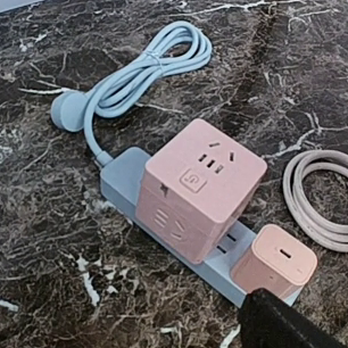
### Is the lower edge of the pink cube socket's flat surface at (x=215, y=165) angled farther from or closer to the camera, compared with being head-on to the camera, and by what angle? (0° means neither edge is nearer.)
closer by 38°

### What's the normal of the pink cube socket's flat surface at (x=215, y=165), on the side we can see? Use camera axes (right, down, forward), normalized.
x=0.17, y=-0.58, z=-0.79

